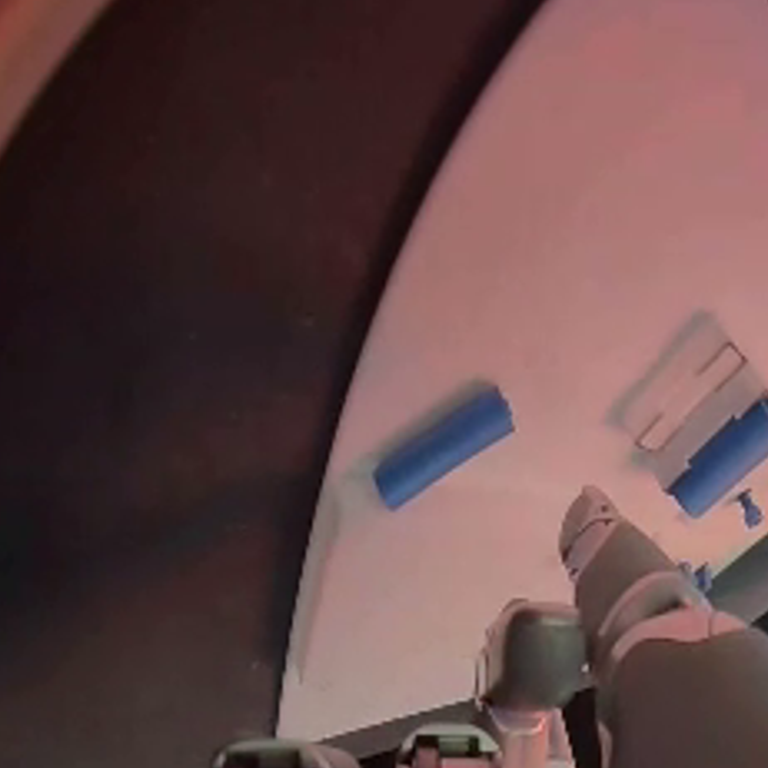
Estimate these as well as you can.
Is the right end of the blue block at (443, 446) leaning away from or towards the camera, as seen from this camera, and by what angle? Towards by 7°.
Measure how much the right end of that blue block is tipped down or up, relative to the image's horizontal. Up by 33°.
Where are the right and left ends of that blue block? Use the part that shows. (508, 406) and (380, 491)
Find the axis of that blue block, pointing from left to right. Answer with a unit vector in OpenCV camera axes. (0.86, -0.48, -0.17)
